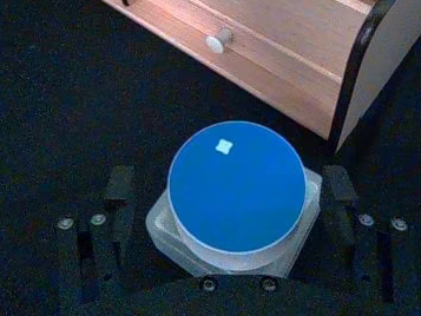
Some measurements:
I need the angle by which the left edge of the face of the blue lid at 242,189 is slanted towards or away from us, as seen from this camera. 2 deg away
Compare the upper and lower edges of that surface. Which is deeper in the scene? Upper
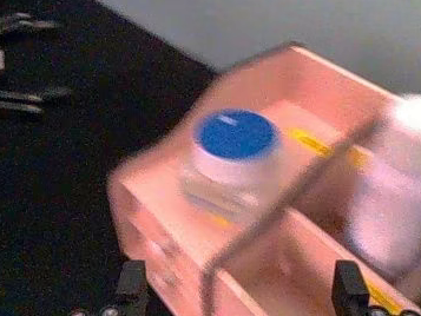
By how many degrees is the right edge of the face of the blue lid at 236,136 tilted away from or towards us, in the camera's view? 1 deg towards
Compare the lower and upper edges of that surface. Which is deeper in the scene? Upper
